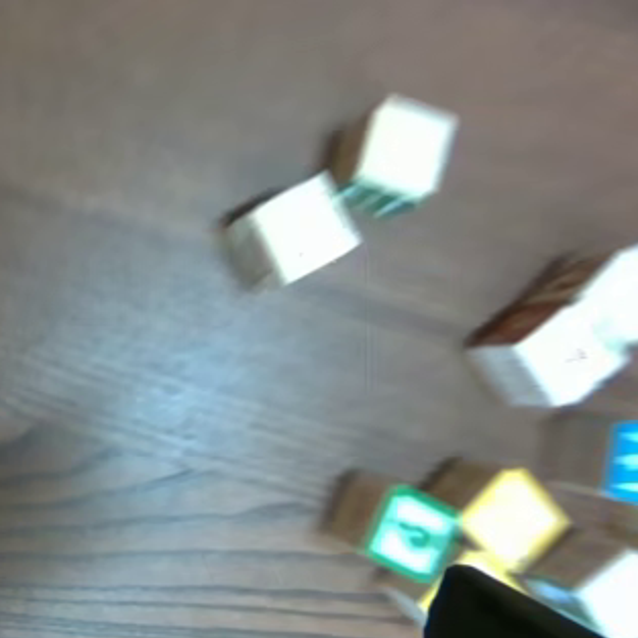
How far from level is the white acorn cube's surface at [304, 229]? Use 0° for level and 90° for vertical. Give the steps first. Normal (right, down, forward): [0.43, -0.12, -0.90]
Up: [0.44, -0.10, -0.89]
Result: 2 degrees
